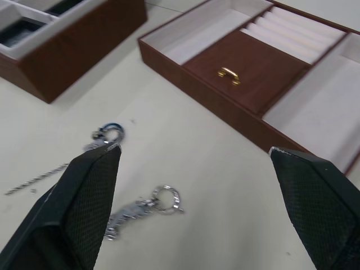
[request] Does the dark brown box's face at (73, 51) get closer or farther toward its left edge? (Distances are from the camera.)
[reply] closer
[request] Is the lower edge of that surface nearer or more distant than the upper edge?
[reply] more distant
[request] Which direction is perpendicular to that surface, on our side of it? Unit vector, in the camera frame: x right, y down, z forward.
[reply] (0.84, 0.42, -0.34)
